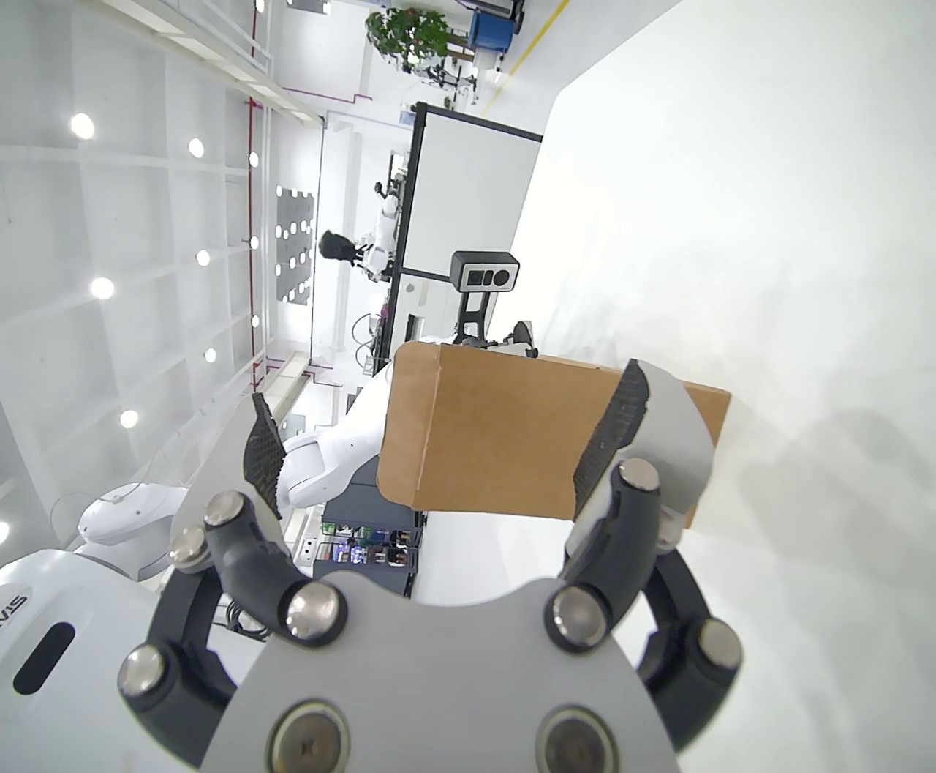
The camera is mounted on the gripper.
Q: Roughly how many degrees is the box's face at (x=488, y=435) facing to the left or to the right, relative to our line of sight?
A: To the right by 12 degrees
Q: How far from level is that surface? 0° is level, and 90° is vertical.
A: 89 degrees
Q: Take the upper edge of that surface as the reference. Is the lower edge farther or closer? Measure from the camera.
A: Farther
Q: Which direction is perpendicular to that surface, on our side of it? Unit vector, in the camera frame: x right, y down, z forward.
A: [0.14, 0.22, -0.97]
